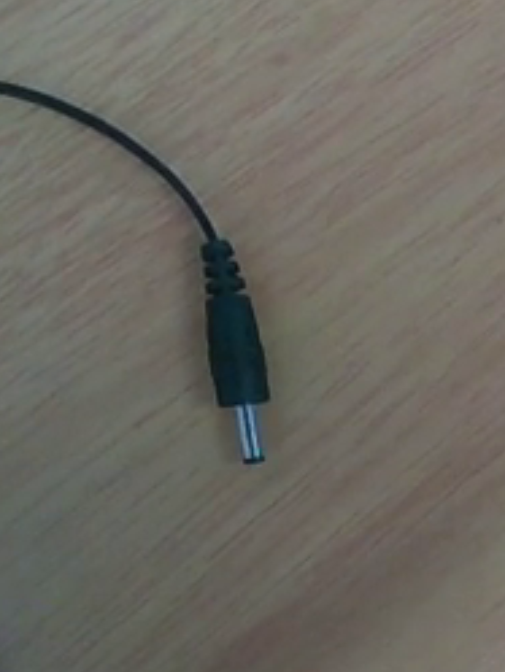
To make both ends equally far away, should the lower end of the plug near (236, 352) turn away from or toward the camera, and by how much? Turn it 4° away from the camera.
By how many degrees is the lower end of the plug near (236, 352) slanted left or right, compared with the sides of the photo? 9° right.
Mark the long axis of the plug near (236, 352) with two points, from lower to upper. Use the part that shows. (255, 463) and (217, 238)
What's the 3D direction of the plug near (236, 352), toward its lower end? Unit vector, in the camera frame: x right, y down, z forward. x=0.14, y=0.99, z=-0.08
